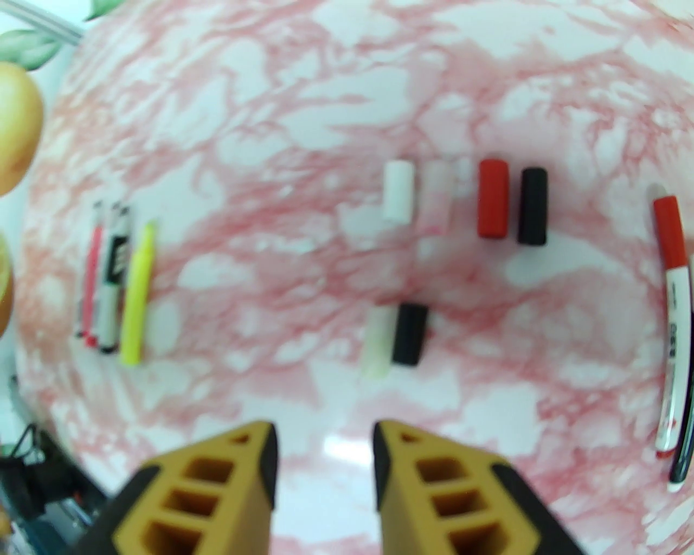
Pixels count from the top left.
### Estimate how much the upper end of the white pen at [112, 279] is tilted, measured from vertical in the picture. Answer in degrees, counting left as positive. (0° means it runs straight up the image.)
-7

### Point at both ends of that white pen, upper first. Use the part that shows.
[124, 204] and [106, 353]

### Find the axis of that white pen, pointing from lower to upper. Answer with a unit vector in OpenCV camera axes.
x=0.12, y=-0.99, z=0.06

